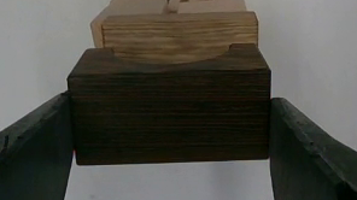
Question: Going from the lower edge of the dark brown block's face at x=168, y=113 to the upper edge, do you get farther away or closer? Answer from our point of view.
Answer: closer

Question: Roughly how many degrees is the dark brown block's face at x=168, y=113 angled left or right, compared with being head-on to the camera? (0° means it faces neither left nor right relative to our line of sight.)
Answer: 2 degrees left

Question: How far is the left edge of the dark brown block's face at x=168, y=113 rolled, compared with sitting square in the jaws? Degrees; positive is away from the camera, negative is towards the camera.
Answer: -1

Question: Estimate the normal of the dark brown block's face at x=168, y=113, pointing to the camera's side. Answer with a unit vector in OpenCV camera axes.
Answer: (-0.01, 0.30, -0.95)

